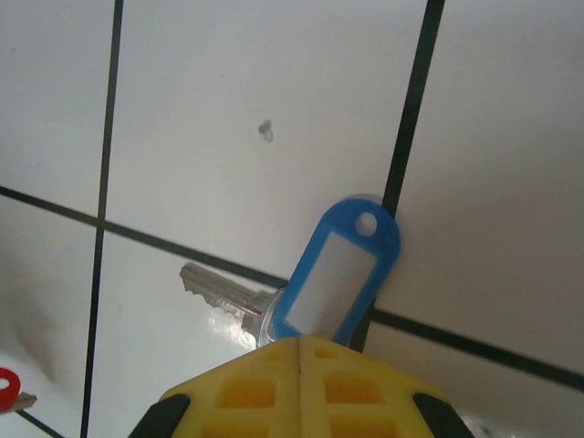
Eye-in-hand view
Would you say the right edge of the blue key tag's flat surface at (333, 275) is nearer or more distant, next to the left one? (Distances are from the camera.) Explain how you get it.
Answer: Normal (right, down, forward): x=-0.39, y=0.11, z=-0.91
Result: nearer
